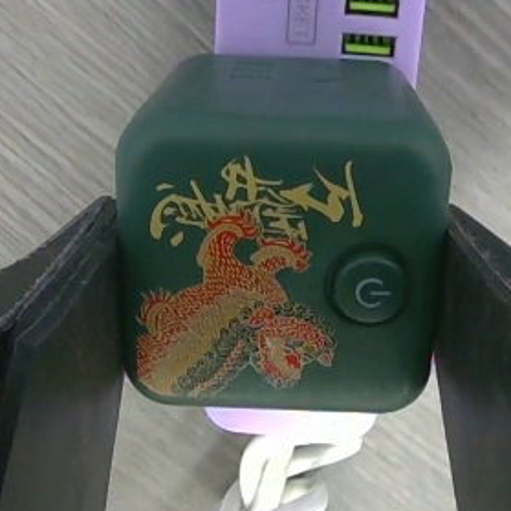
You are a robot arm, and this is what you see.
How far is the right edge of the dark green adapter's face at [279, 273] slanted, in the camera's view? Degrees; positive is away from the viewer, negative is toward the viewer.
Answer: -1
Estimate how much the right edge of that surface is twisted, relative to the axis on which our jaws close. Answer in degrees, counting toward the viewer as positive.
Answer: 1
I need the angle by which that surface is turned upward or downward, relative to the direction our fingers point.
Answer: 34° up
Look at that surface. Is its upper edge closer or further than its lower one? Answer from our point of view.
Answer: closer
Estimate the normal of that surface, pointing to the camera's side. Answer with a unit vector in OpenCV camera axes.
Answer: (-0.05, 0.44, -0.90)
